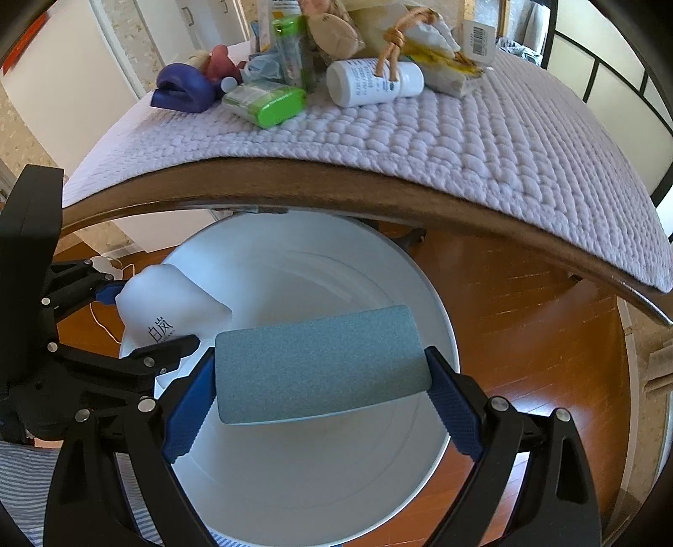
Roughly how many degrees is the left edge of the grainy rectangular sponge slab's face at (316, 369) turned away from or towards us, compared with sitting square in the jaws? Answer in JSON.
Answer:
{"direction": "towards", "degrees": 1}
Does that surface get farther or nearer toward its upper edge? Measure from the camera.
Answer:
farther
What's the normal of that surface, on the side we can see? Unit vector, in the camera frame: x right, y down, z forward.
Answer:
x=0.06, y=-0.50, z=-0.87
